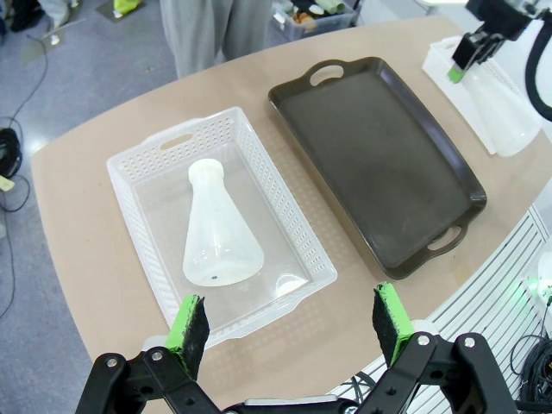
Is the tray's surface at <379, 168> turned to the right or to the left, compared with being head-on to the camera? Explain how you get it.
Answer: Normal (right, down, forward): [0.11, -0.33, -0.94]
Result: to the right
